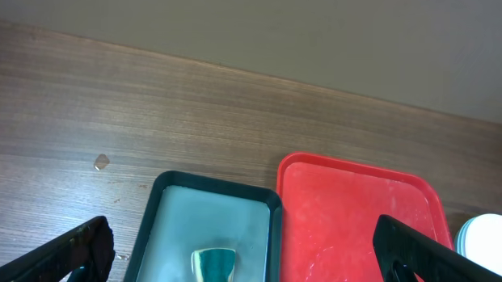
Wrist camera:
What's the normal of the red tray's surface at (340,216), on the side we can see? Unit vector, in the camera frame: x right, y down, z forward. x=0.19, y=-0.48, z=-0.85
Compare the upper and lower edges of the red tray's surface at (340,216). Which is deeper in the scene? upper
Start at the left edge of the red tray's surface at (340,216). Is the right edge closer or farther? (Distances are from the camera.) farther
